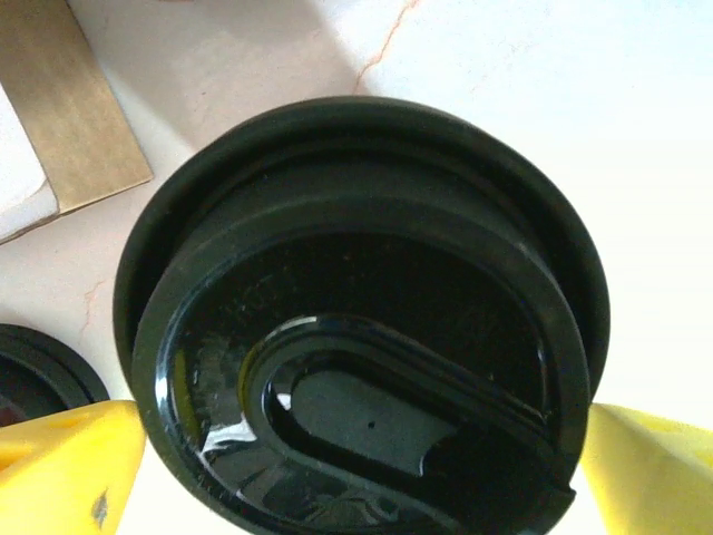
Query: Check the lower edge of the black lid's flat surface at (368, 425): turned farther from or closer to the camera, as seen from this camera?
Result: farther
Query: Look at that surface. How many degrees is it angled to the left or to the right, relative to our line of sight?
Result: 4° left
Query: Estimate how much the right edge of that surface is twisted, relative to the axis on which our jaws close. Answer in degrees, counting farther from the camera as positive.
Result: -4
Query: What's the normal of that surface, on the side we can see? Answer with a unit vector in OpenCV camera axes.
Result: [-0.07, 0.36, -0.93]
